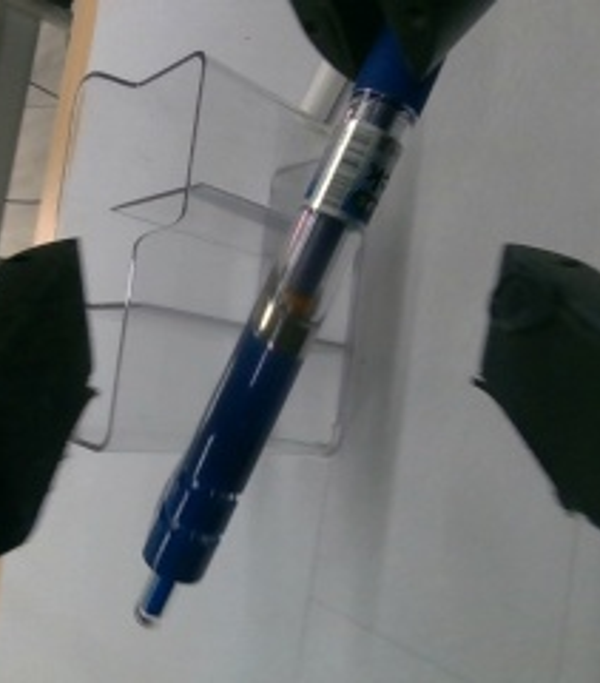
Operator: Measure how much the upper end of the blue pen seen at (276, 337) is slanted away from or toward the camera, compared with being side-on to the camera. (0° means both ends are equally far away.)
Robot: toward the camera by 3°
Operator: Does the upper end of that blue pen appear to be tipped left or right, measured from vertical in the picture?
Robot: right
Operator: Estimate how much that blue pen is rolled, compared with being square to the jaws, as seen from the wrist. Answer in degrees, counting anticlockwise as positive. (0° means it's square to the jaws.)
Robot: -26
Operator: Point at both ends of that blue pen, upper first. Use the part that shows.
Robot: (414, 44) and (142, 624)
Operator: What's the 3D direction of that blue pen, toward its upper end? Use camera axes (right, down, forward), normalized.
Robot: x=0.43, y=-0.90, z=-0.02
